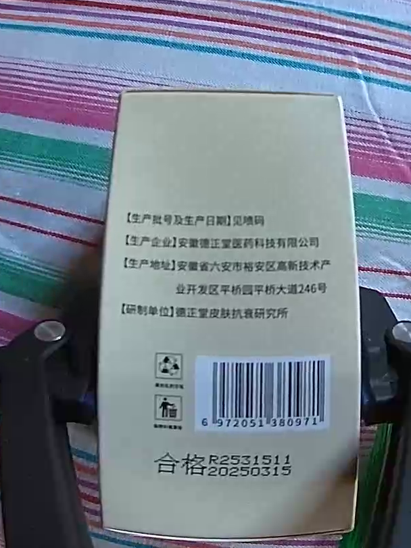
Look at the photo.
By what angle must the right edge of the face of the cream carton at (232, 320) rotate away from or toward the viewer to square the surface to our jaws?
0 degrees
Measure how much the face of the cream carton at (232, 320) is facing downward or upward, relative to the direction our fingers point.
40 degrees up
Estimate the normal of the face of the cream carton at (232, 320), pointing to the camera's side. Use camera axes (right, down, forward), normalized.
[-0.04, -0.13, -0.99]
